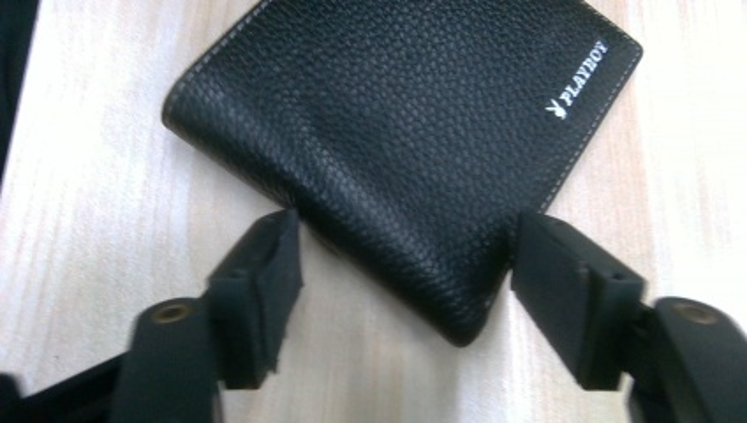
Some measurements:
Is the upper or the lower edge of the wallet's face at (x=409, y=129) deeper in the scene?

Upper

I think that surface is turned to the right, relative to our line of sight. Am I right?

Yes

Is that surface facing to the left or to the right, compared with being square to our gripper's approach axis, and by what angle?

11 degrees right

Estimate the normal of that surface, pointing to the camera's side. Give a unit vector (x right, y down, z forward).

(0.17, -0.16, -0.97)

